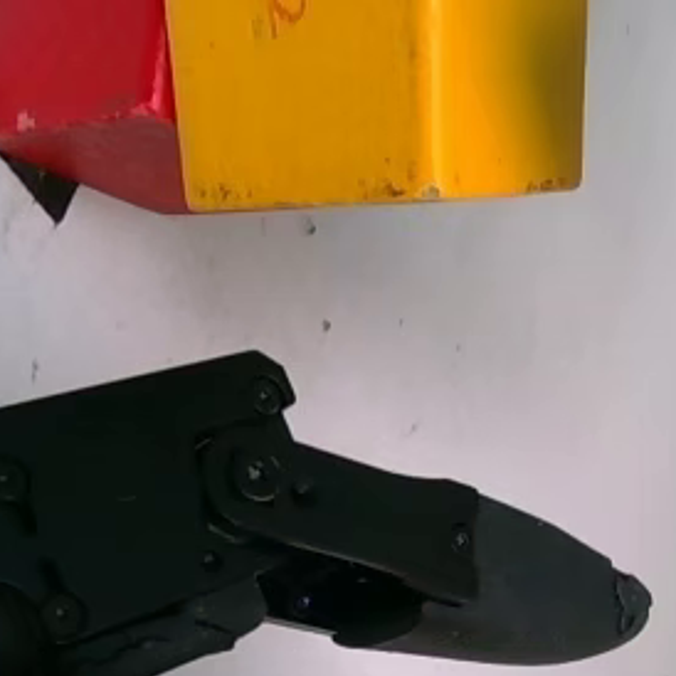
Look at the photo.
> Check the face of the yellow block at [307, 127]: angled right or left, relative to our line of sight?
left
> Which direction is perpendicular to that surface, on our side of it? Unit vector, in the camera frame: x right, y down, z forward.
x=-0.62, y=0.15, z=-0.77
